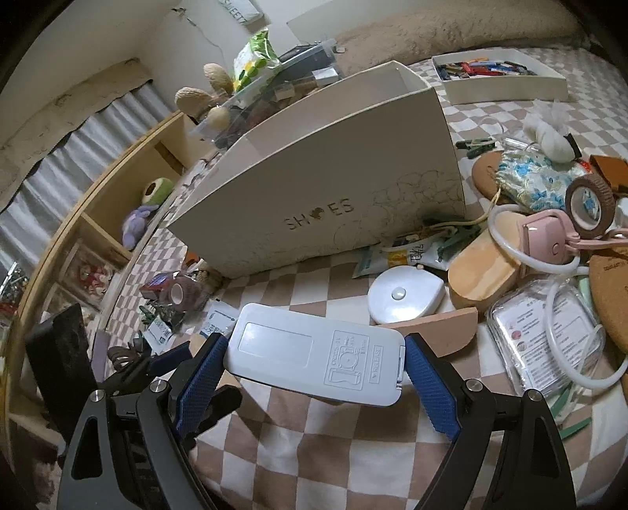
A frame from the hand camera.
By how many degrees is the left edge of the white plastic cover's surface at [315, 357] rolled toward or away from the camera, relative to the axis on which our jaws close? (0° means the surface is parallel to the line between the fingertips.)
0°

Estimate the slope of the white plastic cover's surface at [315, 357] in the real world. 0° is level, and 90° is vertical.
31°

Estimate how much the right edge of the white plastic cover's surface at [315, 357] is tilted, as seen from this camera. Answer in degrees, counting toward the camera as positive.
0

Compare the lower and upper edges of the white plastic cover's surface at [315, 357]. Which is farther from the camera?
Upper

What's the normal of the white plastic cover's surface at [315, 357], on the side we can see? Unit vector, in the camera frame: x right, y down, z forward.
(-0.01, -0.63, -0.78)

